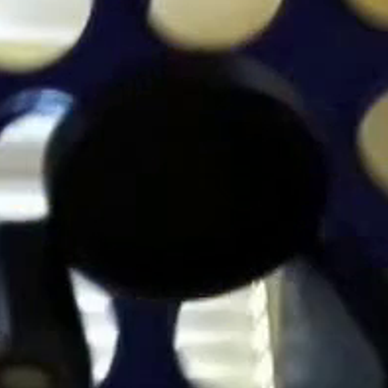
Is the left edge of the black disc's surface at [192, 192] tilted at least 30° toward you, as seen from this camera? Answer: no
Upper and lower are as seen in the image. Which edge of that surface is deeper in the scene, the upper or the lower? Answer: lower
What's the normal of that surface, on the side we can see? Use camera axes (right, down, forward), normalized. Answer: [0.29, 0.44, -0.85]
